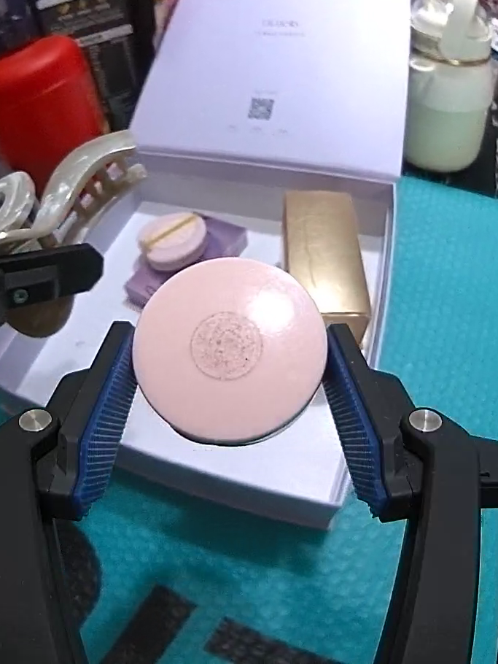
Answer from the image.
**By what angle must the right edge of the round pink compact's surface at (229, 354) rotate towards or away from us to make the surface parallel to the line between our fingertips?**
Turn it away from us by 5°

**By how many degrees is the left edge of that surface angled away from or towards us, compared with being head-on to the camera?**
Away by 5°

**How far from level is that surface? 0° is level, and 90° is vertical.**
14°

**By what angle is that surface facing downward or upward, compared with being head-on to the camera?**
Up by 15°

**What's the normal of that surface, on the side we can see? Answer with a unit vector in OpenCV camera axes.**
[-0.04, -0.30, -0.95]

